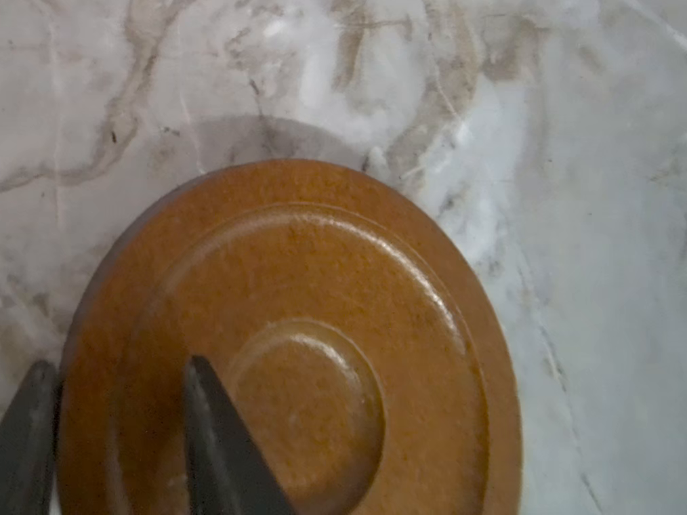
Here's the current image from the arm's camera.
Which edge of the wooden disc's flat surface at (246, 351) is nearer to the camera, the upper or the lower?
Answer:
upper
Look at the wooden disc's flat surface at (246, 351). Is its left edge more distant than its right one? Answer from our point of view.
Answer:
no
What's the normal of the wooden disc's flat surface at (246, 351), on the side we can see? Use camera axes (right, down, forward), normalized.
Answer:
(0.58, 0.09, -0.81)
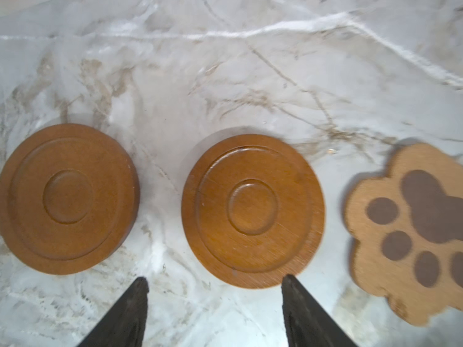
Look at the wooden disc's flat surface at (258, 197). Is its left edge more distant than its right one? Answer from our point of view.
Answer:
no
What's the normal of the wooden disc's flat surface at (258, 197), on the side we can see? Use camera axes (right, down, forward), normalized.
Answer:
(0.07, -0.03, -1.00)
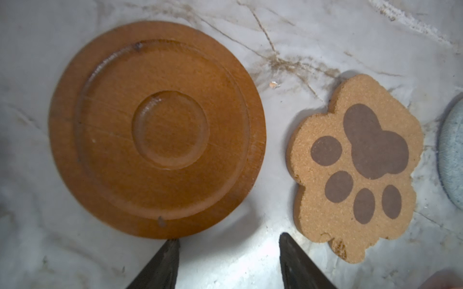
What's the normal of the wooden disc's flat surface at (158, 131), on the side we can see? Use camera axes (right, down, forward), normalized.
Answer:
(0.25, 0.00, -0.97)
